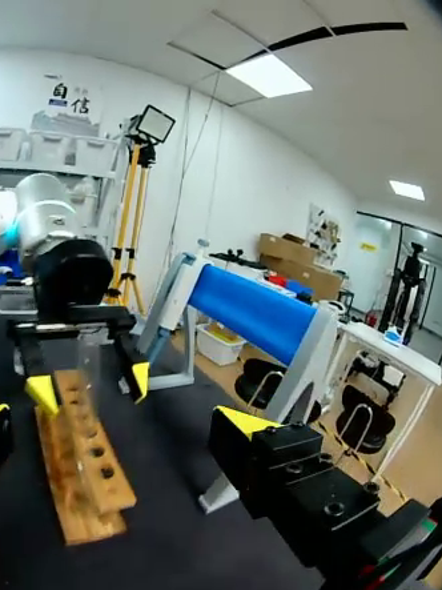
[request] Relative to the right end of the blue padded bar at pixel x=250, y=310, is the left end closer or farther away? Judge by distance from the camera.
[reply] Farther away
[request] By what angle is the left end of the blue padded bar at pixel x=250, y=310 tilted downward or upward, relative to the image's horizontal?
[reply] Upward by 29°
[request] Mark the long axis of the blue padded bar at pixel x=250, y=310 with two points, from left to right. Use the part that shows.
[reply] x=197, y=282 and x=302, y=340
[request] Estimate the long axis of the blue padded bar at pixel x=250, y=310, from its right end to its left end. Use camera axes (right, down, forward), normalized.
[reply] [-0.64, -0.33, 0.70]
